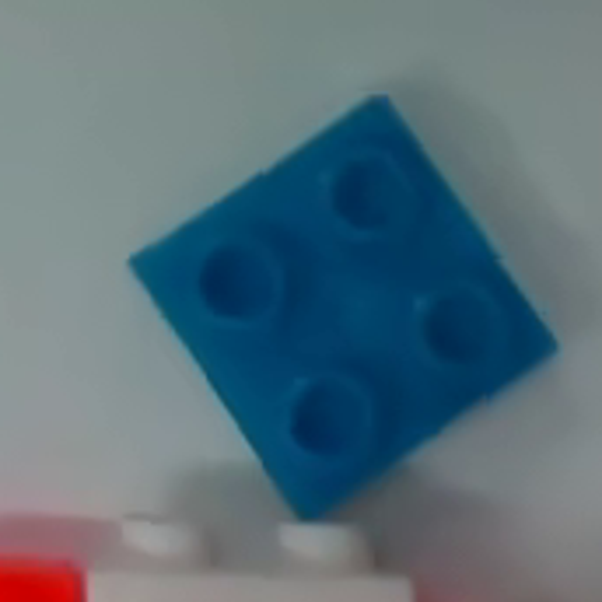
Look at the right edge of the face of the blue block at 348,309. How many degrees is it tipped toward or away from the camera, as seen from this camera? away by 6 degrees
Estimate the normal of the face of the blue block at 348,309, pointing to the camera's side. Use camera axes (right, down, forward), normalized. (0.09, -0.01, -1.00)
